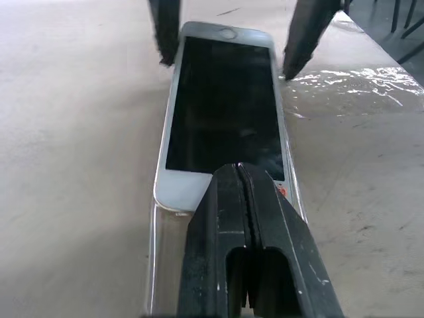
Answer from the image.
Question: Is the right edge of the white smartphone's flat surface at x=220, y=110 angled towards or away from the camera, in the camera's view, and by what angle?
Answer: 7° away from the camera

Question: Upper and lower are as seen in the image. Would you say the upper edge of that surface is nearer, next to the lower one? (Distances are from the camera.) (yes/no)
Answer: no

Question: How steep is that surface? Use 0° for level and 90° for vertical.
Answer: 11°

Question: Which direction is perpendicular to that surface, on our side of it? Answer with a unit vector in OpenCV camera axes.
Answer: (0.07, -0.48, -0.87)

